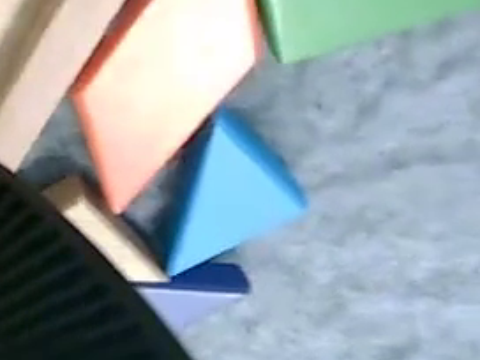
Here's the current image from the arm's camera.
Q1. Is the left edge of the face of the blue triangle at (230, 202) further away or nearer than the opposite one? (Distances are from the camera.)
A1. Nearer

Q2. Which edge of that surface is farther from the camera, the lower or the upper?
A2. Lower

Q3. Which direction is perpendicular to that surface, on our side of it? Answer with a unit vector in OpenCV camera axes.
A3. (0.23, 0.72, -0.66)

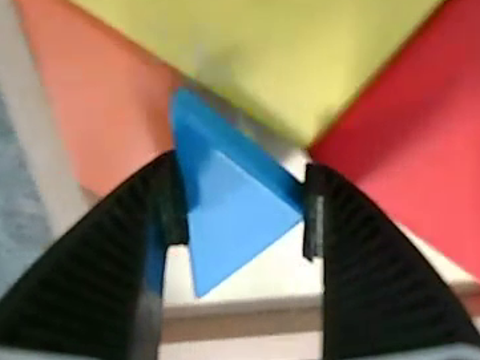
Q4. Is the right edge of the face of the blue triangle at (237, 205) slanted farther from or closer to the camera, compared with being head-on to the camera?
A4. Closer

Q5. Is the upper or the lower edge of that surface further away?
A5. Lower

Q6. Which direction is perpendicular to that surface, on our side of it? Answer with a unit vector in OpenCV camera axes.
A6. (-0.24, 0.56, -0.79)

